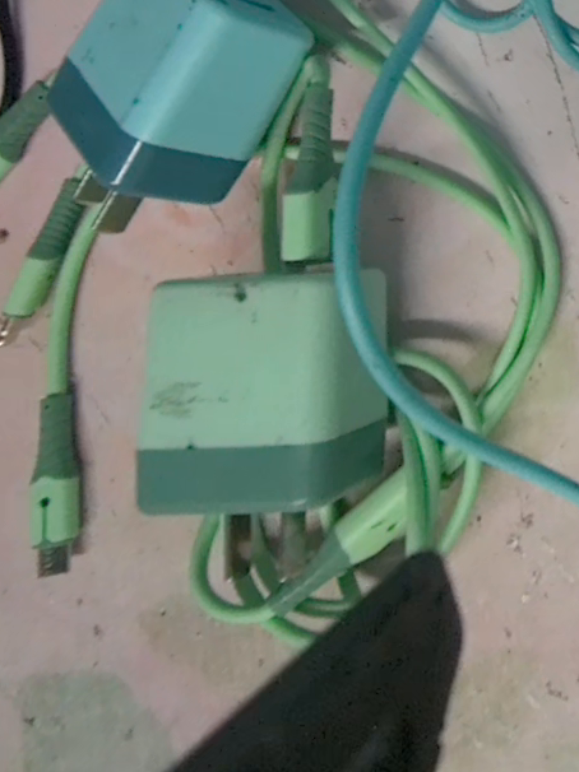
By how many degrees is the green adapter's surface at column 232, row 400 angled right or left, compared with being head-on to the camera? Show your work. Normal (right, down, forward): x=-0.56, y=0.12, z=-0.82
Result: 37° left.
